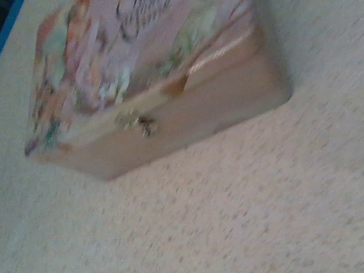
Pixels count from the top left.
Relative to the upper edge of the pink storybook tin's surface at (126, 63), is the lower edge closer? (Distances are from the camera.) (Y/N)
Y
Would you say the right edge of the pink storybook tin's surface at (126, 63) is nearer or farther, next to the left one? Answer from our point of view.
Nearer.
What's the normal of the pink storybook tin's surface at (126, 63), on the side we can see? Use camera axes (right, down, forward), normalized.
x=-0.60, y=-0.38, z=-0.70
